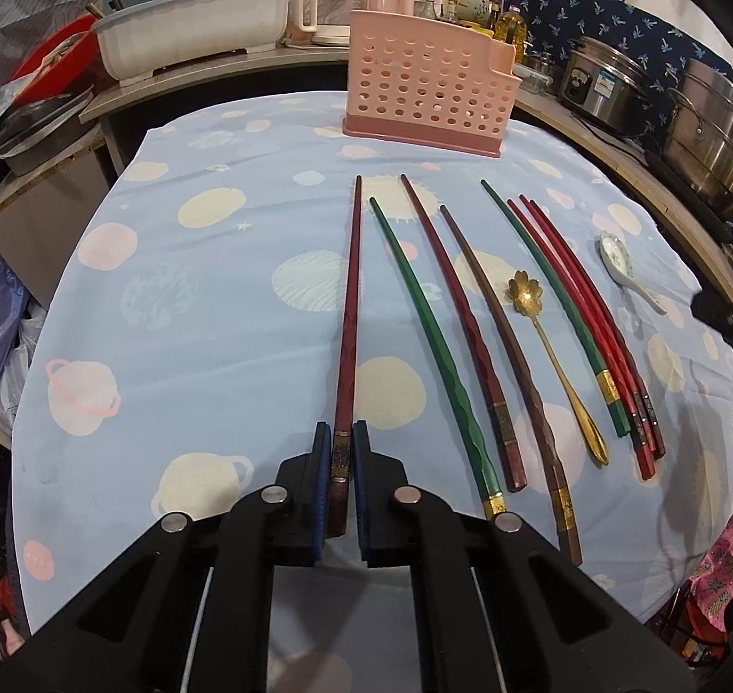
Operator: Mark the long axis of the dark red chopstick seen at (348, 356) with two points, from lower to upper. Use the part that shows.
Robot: (335, 537) and (359, 175)
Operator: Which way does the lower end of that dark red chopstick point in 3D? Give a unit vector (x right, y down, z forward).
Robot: [-0.02, 0.83, -0.56]
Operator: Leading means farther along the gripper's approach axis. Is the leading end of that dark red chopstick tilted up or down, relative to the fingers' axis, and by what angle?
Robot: Up by 41 degrees.
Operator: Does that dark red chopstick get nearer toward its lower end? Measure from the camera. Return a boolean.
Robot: True
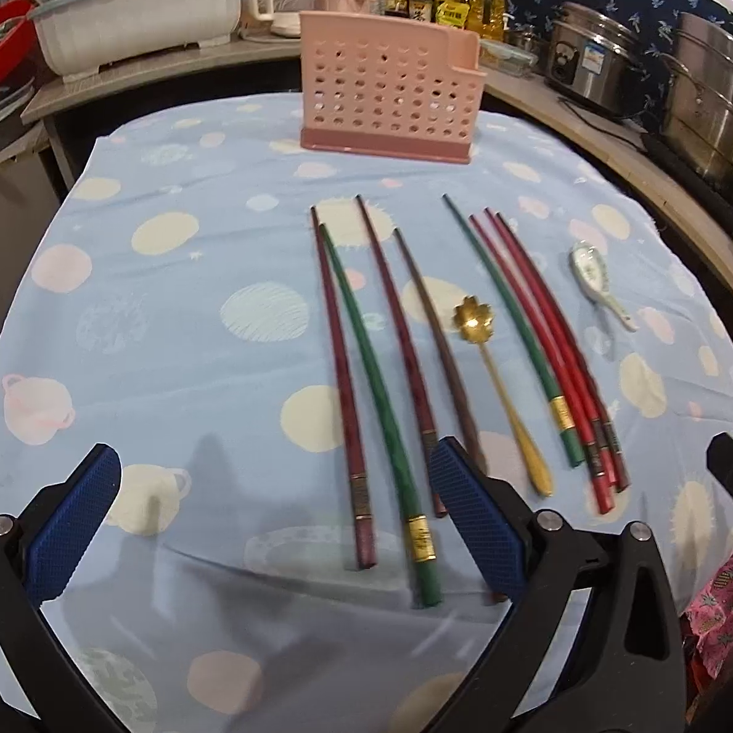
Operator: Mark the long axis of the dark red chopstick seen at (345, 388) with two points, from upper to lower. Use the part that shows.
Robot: (313, 207) and (366, 568)
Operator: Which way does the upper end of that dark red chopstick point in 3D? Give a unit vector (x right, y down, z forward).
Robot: [-0.17, -0.83, 0.54]
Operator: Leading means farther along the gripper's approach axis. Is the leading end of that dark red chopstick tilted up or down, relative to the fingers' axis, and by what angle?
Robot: Up by 35 degrees.
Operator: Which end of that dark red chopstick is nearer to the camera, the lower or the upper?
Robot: Lower.
